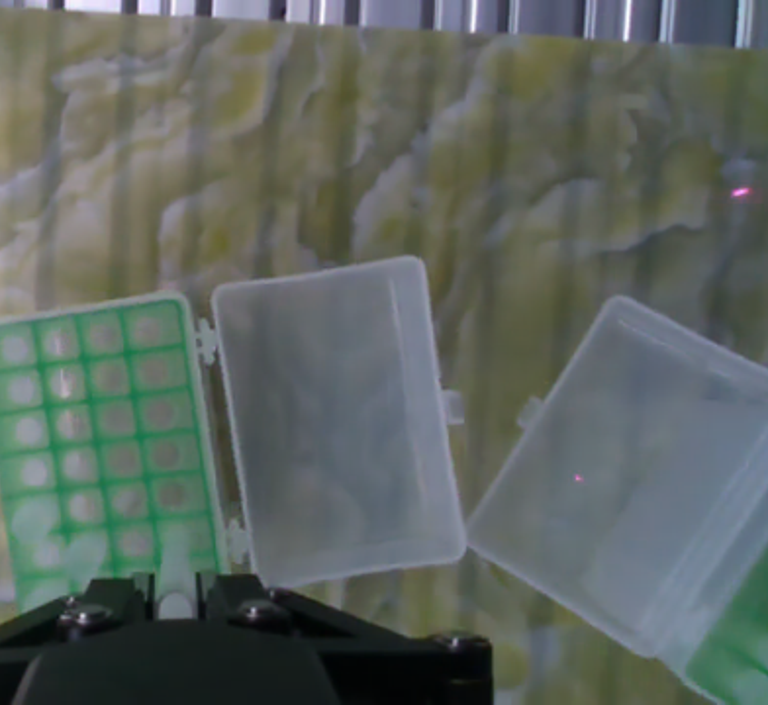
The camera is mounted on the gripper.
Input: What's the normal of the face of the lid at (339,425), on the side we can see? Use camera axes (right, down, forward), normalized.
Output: (0.17, 0.06, -0.98)
